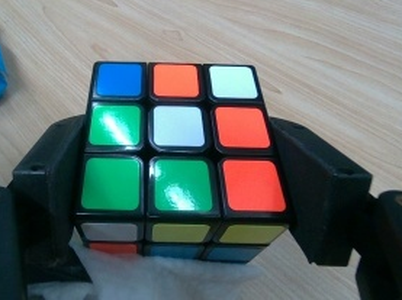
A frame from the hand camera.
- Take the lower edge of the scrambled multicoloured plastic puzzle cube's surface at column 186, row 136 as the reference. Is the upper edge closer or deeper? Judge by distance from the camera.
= deeper
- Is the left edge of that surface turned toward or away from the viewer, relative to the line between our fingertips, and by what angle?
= 0 deg
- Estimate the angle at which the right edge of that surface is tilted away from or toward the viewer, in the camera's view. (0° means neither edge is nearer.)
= away from the viewer by 8 deg
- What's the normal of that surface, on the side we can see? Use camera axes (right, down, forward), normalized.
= [0.15, -0.50, -0.85]
